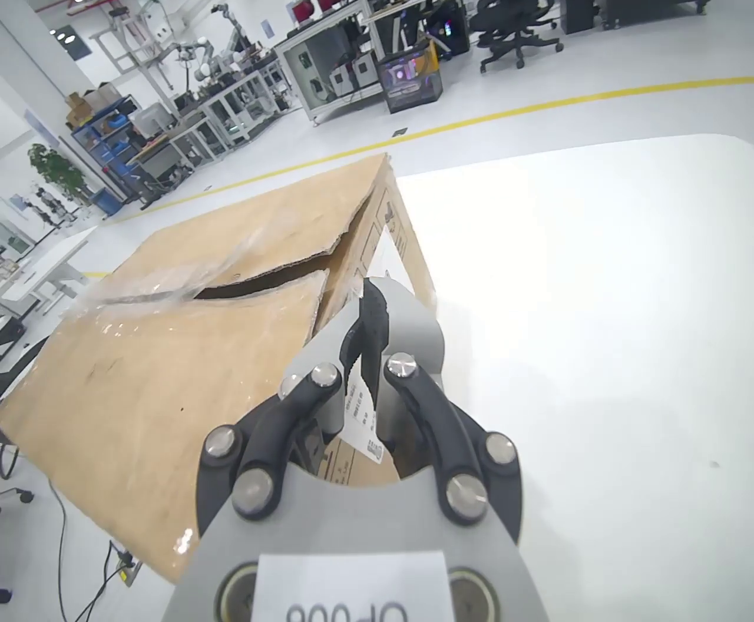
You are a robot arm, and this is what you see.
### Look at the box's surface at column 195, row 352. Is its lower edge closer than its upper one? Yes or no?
yes

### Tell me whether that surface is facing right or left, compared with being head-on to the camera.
left

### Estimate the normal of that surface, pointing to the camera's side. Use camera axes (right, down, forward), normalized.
(-0.36, -0.53, -0.77)

